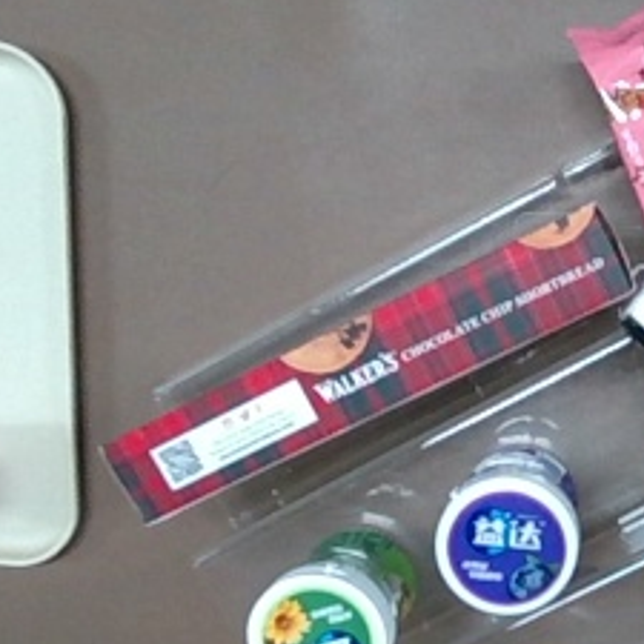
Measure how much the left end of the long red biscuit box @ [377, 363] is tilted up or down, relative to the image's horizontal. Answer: 27° down.
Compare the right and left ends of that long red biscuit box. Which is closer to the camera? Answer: The right end.
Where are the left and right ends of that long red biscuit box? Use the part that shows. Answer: [126, 493] and [616, 241]
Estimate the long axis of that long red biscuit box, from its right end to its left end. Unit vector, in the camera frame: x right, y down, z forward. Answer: x=-0.85, y=0.46, z=0.24
